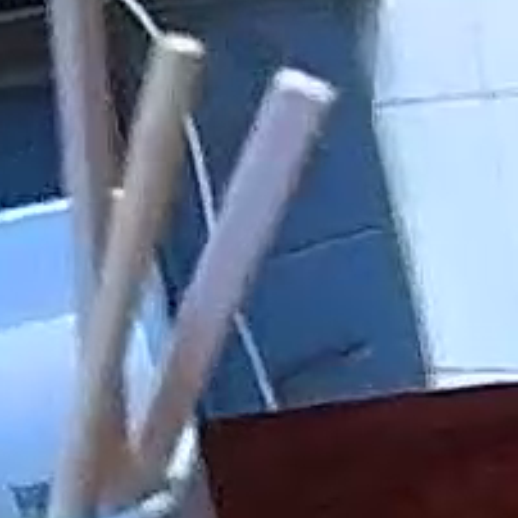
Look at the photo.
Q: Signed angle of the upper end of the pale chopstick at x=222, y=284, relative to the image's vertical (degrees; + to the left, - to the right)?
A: -23
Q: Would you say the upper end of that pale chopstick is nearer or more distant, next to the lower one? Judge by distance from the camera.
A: Nearer
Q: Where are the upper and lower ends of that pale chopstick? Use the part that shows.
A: x=313, y=75 and x=135, y=497
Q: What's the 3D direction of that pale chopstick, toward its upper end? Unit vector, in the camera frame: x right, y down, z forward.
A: [0.36, -0.86, -0.36]
